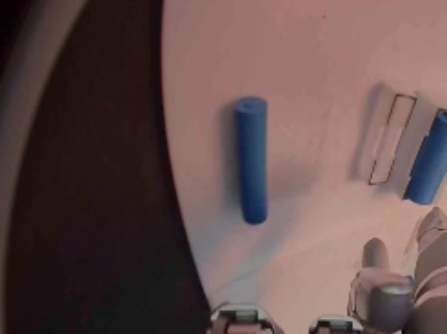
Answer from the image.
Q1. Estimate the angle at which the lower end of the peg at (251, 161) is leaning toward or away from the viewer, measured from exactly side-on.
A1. Away by 31°.

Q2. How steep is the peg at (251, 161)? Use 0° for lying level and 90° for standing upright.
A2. 2°.

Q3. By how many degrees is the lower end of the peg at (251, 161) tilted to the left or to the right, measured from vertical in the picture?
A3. Right by 2°.

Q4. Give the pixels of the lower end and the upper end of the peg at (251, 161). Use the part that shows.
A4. (255, 225) and (250, 96)

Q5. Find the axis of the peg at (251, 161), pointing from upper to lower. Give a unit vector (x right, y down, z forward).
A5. x=0.14, y=0.86, z=0.49

